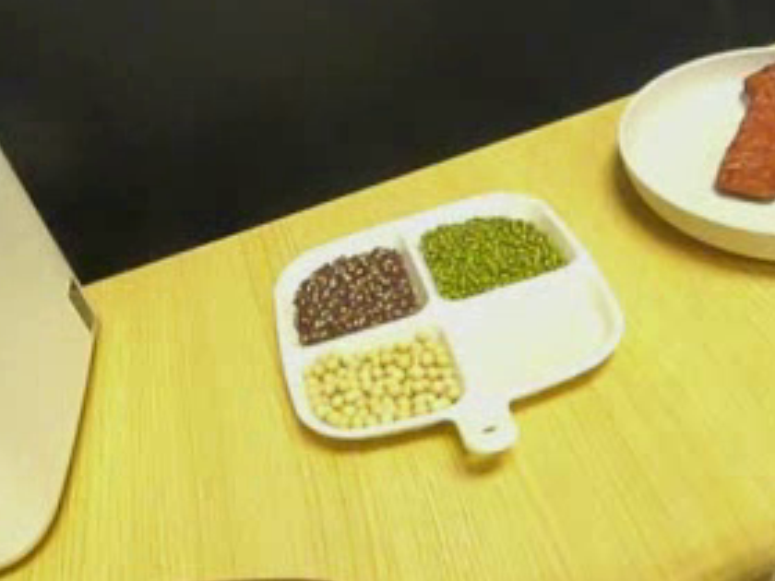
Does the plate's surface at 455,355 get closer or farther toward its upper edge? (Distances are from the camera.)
Farther
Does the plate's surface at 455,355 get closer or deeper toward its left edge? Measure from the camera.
Deeper
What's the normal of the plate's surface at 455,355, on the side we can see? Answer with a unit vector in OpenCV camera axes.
(-0.25, -0.75, -0.61)
